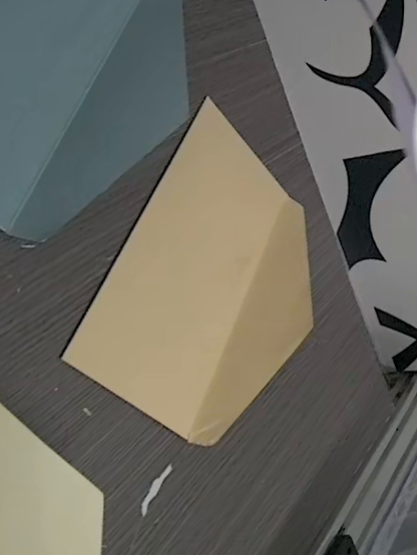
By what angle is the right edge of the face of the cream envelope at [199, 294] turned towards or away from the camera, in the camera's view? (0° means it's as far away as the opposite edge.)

Away by 46 degrees

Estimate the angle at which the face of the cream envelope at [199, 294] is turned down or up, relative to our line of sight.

Up by 7 degrees

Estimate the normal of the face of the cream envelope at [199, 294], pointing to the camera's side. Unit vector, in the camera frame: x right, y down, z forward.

x=0.72, y=-0.10, z=-0.69

